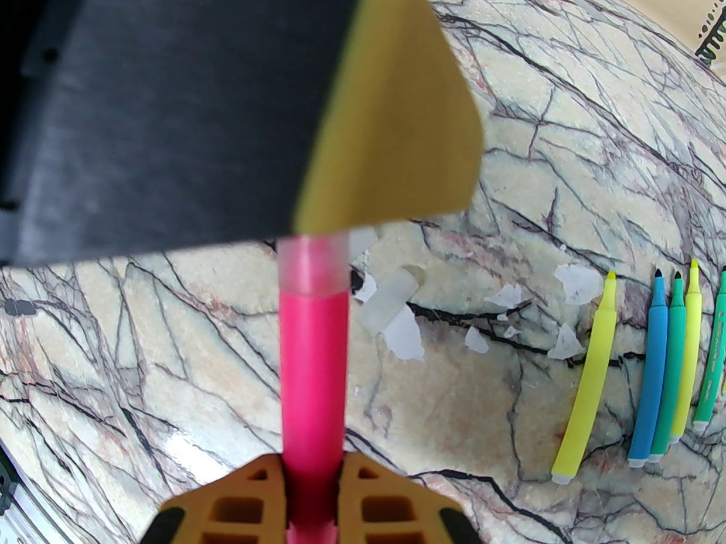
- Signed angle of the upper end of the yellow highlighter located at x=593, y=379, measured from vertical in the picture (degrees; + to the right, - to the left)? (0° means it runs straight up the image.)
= 14
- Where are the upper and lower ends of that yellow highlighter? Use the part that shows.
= x=611, y=271 and x=559, y=484
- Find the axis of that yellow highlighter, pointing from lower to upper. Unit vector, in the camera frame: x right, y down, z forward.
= [0.31, -0.92, 0.24]
